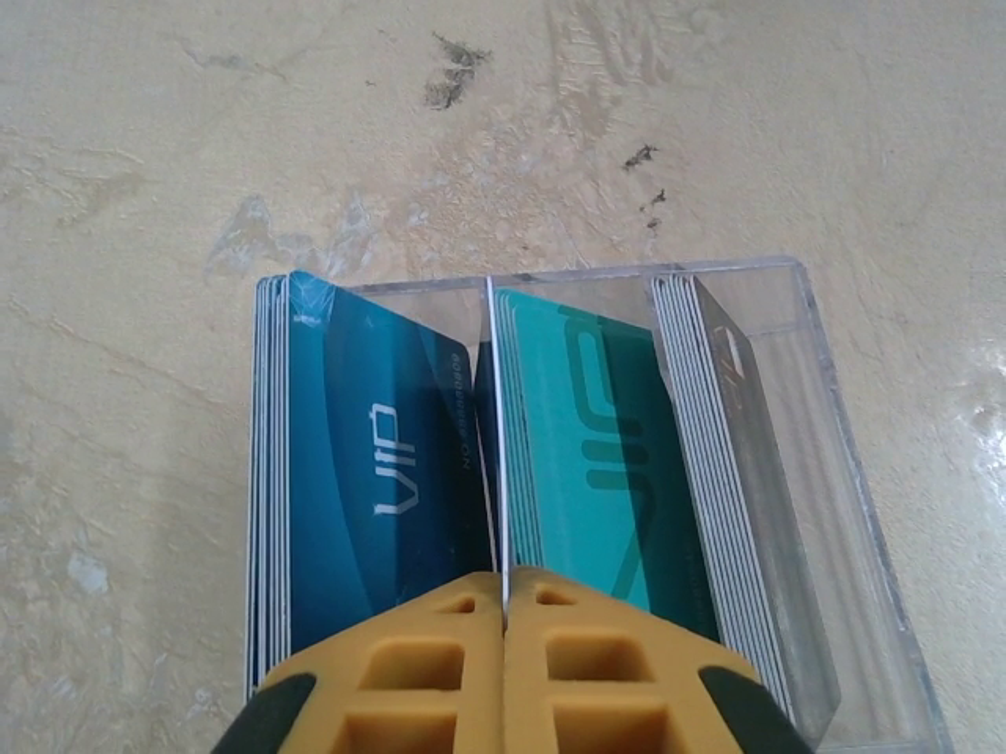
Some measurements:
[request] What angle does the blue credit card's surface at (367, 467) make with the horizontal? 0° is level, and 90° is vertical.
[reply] 58 degrees
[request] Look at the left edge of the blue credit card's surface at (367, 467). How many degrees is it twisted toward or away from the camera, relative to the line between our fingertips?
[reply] 49 degrees toward
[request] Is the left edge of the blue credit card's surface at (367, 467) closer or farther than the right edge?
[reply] Closer
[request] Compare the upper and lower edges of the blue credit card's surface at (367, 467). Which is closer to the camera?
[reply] Lower
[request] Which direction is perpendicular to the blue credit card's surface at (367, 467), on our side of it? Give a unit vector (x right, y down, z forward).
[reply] (0.76, -0.36, -0.54)
